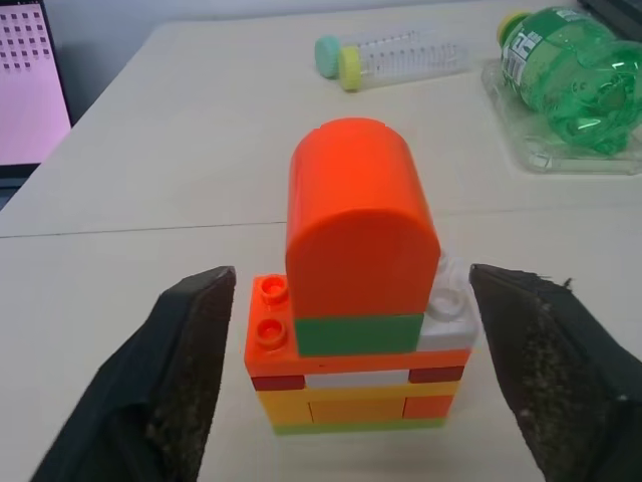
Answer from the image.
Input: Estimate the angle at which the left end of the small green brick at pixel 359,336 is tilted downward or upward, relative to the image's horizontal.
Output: downward by 3°
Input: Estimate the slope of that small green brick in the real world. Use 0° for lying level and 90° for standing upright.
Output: 1°
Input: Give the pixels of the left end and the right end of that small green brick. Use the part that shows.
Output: 295,339 and 424,333
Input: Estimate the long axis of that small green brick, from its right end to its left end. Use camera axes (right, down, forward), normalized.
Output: [-1.00, 0.05, 0.04]
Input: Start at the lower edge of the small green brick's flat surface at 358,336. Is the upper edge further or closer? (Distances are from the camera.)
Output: closer
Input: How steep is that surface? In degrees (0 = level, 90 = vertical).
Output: 88°
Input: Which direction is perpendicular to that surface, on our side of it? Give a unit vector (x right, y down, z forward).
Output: [0.01, 0.73, -0.68]
